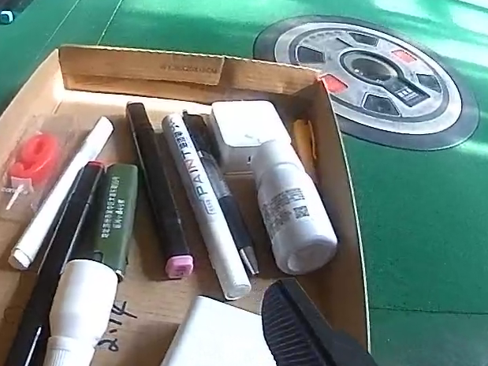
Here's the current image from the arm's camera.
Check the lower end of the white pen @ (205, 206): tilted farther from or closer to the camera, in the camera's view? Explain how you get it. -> Ends: lower (240, 297); upper (168, 115)
Axis, upper to lower (right, down, forward): x=0.35, y=0.68, z=-0.64
Result: Closer to the camera.
